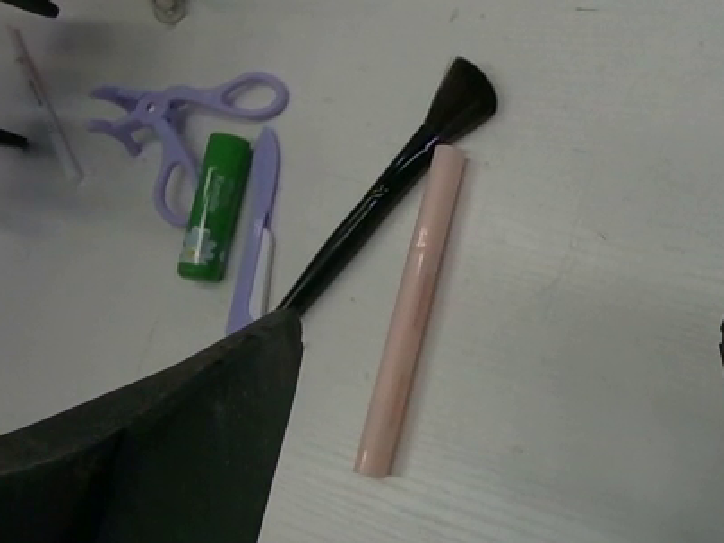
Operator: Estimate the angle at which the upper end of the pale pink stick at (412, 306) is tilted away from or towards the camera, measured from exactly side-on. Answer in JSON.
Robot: {"direction": "away", "degrees": 4}
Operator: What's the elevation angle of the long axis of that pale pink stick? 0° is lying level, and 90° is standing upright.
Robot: 0 degrees
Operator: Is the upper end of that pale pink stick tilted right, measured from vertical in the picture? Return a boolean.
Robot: True
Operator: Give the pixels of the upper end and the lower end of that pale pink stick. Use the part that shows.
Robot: (452, 146) and (369, 476)
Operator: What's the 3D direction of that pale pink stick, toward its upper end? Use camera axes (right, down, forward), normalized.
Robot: x=0.25, y=-0.96, z=0.10
